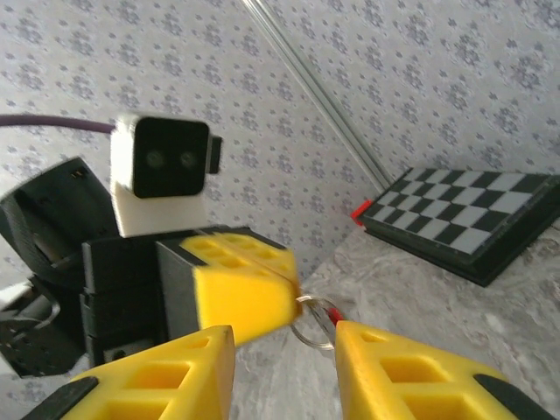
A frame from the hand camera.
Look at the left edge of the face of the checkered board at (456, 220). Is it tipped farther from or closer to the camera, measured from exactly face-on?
Farther.
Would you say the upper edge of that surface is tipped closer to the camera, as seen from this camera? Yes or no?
No.
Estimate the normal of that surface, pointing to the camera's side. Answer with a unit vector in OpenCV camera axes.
(-0.63, -0.74, -0.24)
